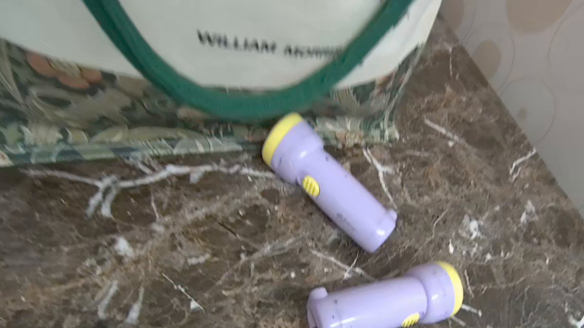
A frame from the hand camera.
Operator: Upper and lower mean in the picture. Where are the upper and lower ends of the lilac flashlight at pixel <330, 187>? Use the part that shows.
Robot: <272, 128> and <384, 241>
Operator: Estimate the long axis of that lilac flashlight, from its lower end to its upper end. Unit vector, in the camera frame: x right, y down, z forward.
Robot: x=-0.73, y=-0.65, z=0.23
